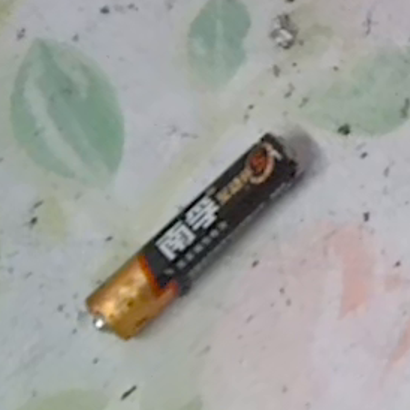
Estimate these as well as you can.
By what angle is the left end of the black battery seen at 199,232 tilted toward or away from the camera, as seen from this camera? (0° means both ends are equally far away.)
4° away

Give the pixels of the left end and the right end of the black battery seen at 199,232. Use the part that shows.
99,328 and 290,146

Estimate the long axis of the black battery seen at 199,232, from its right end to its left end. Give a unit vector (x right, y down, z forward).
x=-0.72, y=0.69, z=0.05

